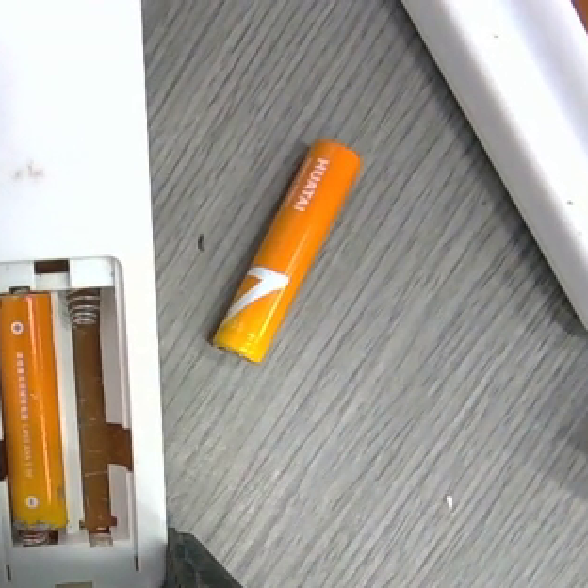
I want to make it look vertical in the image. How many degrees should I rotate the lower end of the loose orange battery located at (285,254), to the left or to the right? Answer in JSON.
{"turn": "right", "degrees": 27}
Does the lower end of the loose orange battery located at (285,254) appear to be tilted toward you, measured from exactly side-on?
Yes.
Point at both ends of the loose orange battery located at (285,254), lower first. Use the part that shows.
(234,355) and (341,144)
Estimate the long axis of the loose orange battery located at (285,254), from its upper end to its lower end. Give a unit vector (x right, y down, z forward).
x=-0.43, y=0.88, z=-0.21
